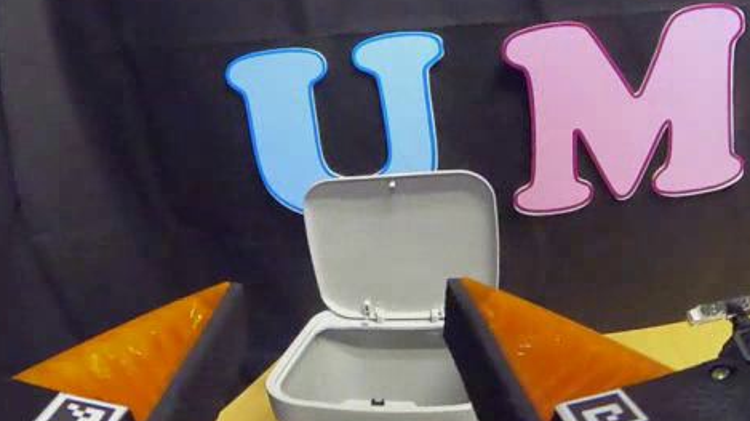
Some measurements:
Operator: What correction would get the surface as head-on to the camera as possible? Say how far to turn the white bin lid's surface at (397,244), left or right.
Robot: Turn it right by 7 degrees
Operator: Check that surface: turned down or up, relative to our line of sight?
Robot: Down
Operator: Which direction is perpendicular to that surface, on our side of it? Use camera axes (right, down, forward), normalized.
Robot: [-0.15, 0.42, -0.89]
